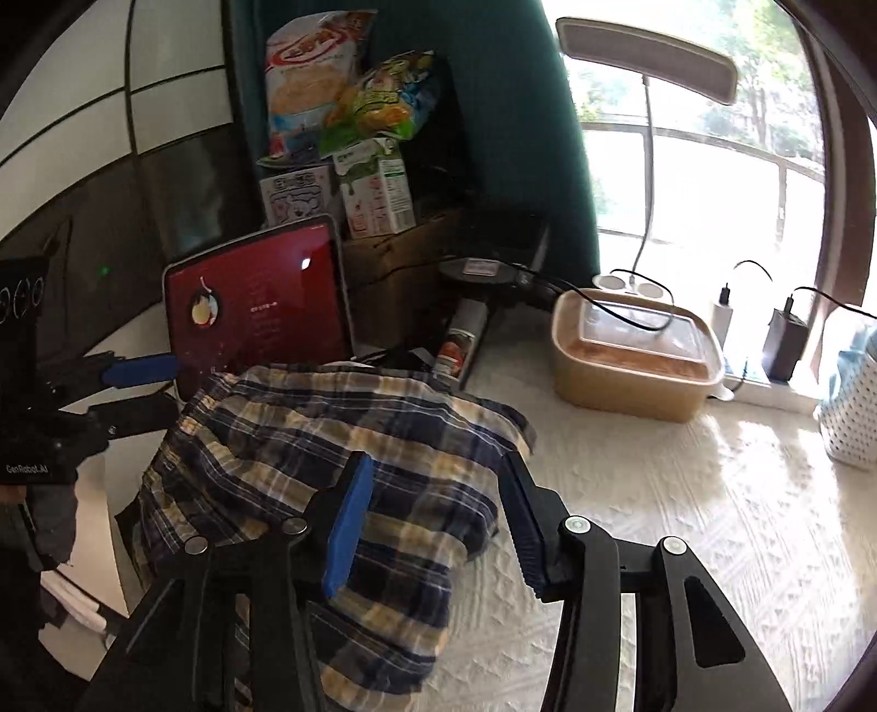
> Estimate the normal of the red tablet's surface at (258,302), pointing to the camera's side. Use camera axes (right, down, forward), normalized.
x=0.08, y=0.08, z=-0.99
